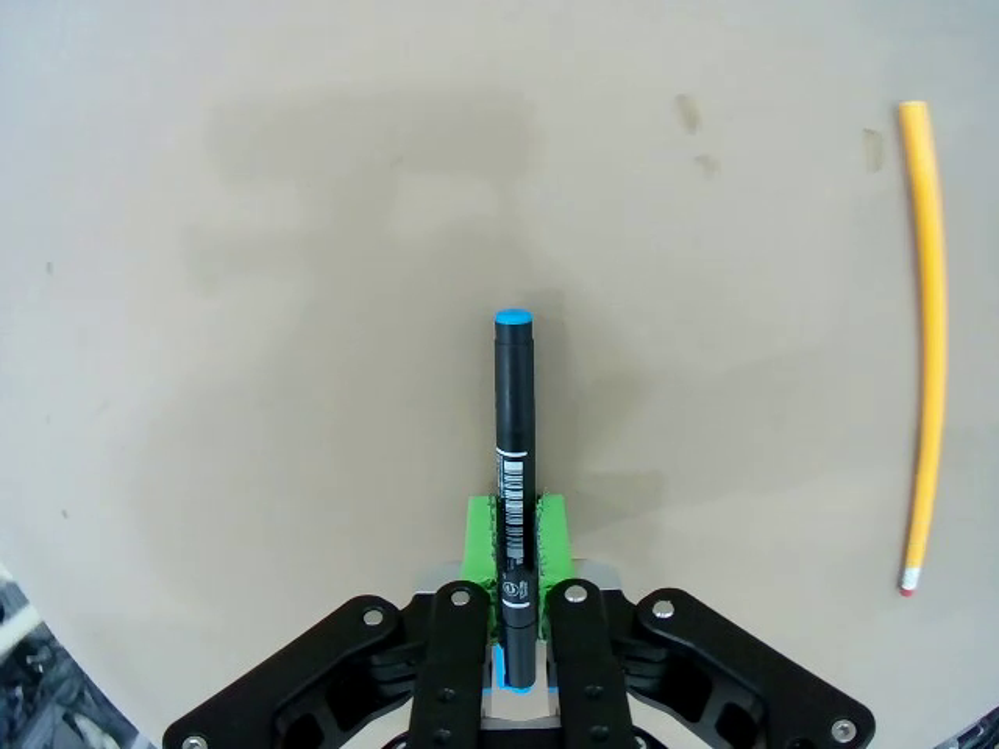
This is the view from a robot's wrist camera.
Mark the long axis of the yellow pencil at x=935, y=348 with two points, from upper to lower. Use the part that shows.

x=910, y=101 and x=906, y=595

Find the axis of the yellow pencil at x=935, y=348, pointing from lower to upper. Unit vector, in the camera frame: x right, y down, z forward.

(-0.29, -0.89, -0.34)

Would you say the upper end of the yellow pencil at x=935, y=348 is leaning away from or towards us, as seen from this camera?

Towards

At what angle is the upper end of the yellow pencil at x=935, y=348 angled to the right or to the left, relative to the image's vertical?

0°

